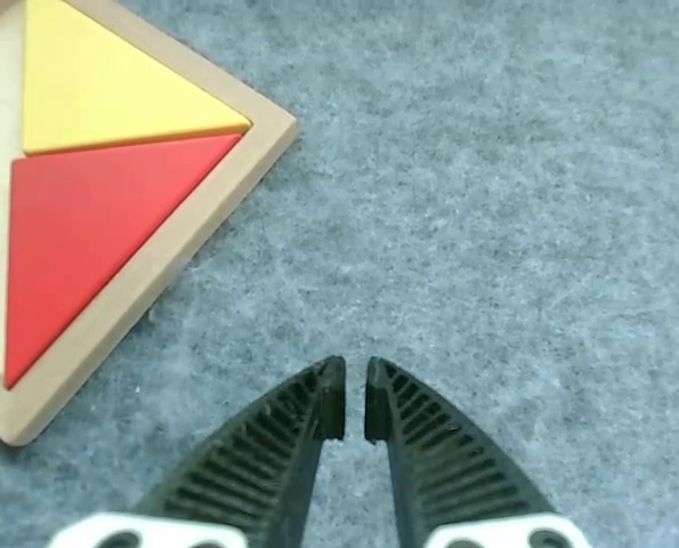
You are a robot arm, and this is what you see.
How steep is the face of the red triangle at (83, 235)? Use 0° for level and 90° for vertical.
1 degree
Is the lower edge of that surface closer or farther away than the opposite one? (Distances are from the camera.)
closer
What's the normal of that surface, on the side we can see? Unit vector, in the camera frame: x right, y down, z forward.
(0.00, -0.30, -0.95)
